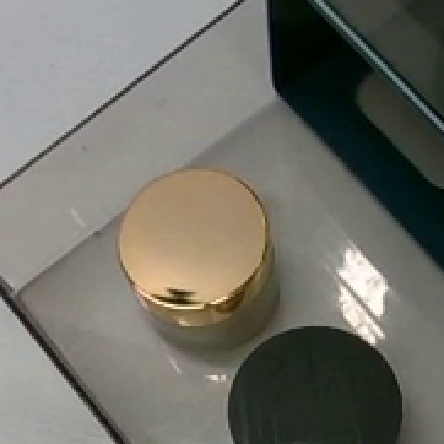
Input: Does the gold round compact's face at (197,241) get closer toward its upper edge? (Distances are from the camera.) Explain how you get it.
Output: Normal (right, down, forward): [-0.07, -0.43, -0.90]
Result: nope
